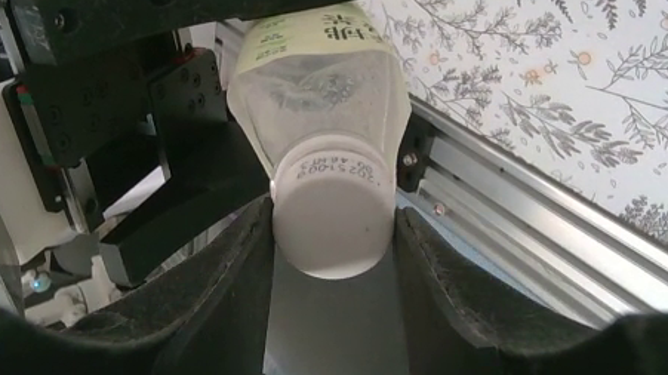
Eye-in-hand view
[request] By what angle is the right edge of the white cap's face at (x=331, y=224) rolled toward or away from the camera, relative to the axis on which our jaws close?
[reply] 1 deg toward the camera
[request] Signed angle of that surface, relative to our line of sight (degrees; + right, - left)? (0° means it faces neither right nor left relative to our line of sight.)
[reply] -3
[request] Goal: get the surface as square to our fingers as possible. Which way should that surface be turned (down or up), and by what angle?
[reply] turn it 28 deg down
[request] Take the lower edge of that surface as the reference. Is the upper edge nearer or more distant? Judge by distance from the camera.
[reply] nearer
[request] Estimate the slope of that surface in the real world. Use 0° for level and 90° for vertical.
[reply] 51 deg
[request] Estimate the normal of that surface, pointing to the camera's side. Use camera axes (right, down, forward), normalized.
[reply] (-0.03, 0.44, -0.89)
